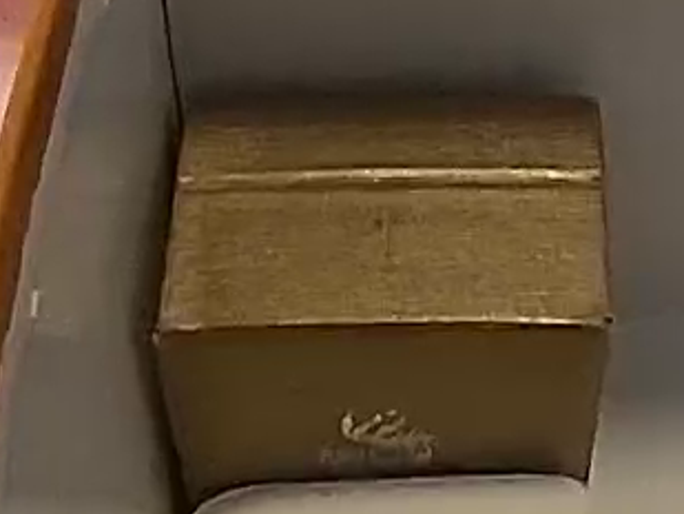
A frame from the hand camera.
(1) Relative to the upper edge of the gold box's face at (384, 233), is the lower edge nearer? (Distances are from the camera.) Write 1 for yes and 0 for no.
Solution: 1
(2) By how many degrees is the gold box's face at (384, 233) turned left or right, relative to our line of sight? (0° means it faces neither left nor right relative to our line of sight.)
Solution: 2 deg right
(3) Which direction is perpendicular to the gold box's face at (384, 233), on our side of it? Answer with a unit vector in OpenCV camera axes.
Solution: [0.00, -0.64, -0.77]
